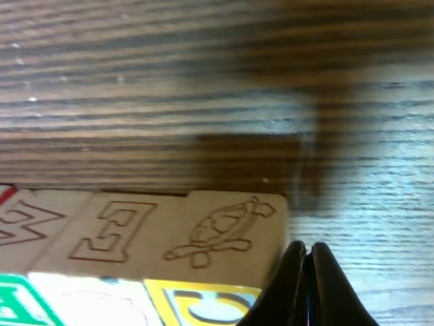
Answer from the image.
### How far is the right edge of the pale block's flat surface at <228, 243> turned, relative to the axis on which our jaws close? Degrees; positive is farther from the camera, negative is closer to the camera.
-3

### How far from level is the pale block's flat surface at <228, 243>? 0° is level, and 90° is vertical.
88 degrees

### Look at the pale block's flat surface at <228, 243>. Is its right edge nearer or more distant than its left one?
nearer

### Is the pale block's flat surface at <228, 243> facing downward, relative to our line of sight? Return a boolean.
false

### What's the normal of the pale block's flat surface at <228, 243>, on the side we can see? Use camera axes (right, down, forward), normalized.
(-0.21, -0.77, -0.60)

